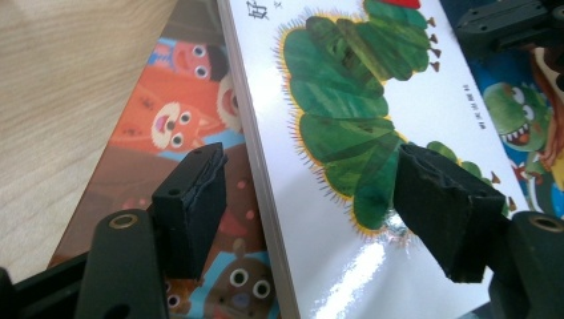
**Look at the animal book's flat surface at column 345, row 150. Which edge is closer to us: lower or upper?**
Lower

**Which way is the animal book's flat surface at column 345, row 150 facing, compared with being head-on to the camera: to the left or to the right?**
Right

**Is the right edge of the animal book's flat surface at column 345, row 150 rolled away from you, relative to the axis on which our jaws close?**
Yes

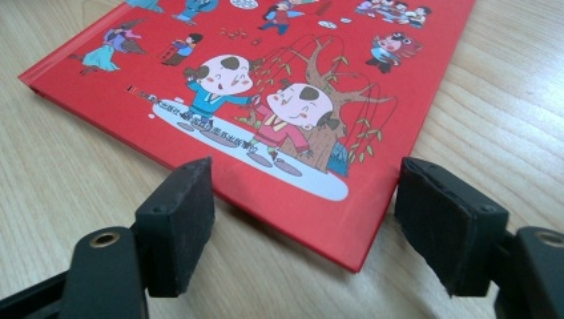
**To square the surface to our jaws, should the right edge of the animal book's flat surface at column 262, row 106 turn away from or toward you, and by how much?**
Turn it away from me by 3 deg

